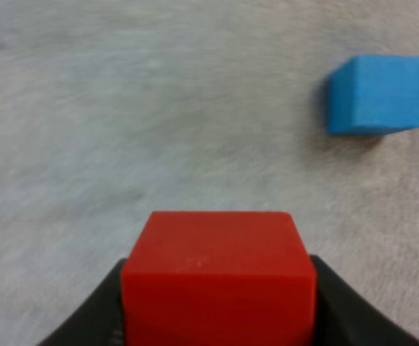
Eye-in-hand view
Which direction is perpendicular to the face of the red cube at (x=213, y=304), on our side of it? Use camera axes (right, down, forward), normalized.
(-0.02, 0.21, -0.98)
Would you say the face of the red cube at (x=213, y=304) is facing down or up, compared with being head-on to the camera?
down
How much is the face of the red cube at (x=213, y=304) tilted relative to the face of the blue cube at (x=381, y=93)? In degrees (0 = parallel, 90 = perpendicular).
15 deg
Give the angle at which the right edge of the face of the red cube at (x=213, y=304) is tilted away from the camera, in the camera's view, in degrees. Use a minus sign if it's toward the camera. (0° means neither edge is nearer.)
-1
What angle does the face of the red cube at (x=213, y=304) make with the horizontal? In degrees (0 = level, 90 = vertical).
13 deg
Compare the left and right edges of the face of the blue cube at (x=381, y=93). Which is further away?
the right edge
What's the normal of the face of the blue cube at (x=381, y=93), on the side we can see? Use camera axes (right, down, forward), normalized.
(0.09, -0.03, -1.00)
